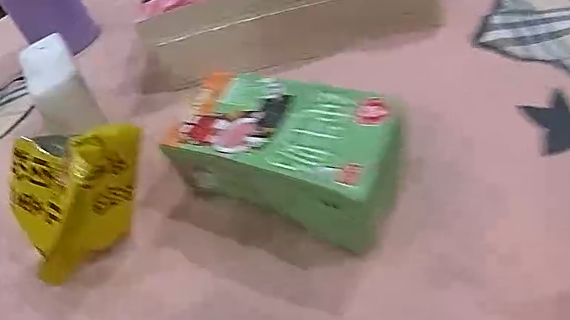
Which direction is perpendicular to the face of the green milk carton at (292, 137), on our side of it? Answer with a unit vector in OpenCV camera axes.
(-0.19, -0.68, -0.70)

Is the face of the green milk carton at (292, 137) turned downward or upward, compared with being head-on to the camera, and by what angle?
upward by 47°

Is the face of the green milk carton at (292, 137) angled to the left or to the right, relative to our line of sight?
to the left

